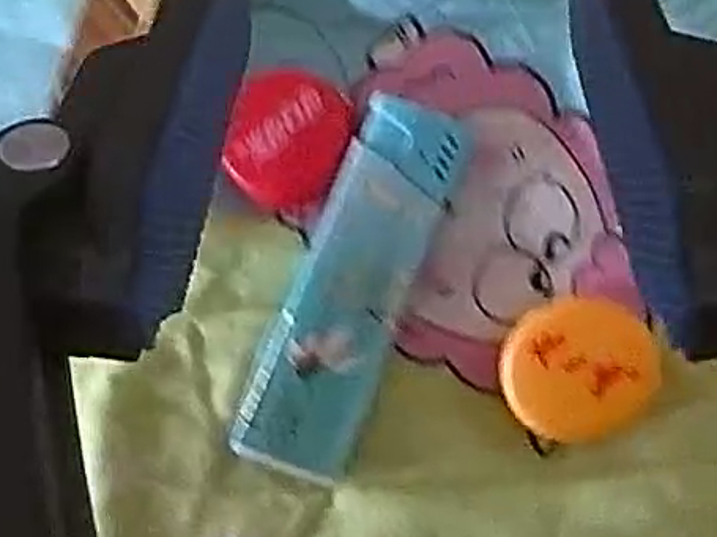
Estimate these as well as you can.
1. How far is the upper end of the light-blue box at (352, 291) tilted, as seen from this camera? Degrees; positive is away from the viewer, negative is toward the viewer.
6
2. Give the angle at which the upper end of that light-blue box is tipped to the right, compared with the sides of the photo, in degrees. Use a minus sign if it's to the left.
23
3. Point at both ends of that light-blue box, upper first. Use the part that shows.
(427, 108) and (273, 469)
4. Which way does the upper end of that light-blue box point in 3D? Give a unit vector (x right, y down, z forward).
(0.37, -0.92, 0.12)
